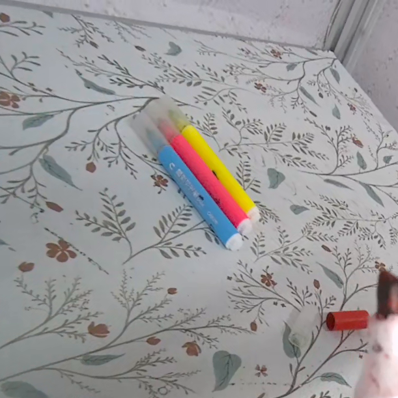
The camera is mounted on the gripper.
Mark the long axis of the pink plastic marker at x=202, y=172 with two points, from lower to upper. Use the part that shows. x=248, y=230 and x=148, y=104
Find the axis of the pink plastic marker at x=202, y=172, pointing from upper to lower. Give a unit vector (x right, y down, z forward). x=0.52, y=0.65, z=-0.56
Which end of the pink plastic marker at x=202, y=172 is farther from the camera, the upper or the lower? upper
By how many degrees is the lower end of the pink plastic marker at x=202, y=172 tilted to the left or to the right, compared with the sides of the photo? right by 38°
